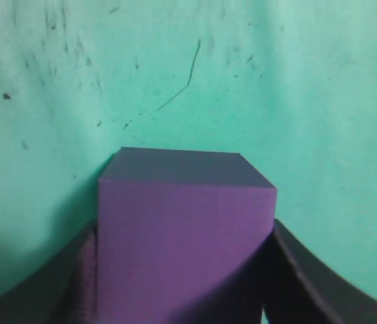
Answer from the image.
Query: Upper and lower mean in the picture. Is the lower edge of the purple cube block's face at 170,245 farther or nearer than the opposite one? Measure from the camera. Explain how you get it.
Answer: Normal (right, down, forward): (0.07, 0.19, -0.98)
Result: Farther
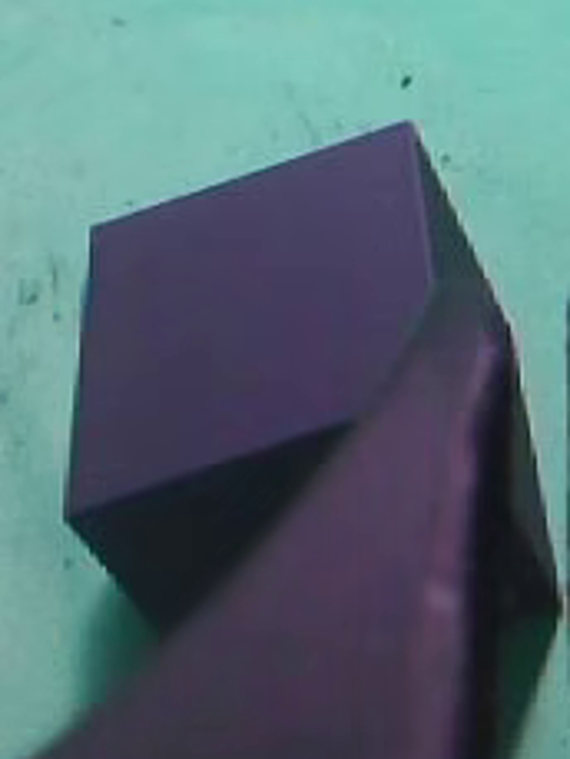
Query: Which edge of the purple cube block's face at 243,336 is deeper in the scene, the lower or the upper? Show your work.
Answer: Normal (right, down, forward): (-0.41, -0.57, -0.71)
Result: Upper
